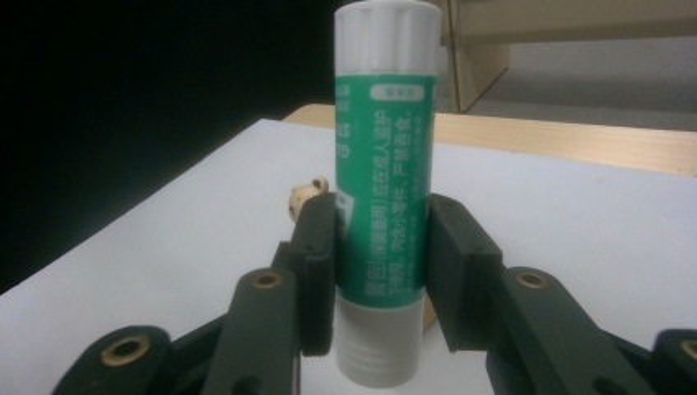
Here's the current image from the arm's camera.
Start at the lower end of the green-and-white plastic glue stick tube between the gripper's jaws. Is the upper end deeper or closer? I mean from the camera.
closer
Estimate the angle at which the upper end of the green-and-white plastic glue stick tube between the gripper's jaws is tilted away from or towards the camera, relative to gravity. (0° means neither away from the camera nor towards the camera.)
23° away
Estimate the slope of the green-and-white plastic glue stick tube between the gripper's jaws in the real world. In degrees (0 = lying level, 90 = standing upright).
62°
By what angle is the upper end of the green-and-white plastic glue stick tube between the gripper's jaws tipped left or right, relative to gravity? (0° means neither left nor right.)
18° right
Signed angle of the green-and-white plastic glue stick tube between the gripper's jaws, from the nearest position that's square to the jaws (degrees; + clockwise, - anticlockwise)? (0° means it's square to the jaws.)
1
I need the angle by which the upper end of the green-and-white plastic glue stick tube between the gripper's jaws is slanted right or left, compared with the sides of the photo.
3° right
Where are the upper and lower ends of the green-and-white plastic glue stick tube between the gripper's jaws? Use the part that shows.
(391,0) and (373,386)
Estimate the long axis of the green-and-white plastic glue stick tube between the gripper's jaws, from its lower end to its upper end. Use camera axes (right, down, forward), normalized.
[0.02, -0.97, -0.24]
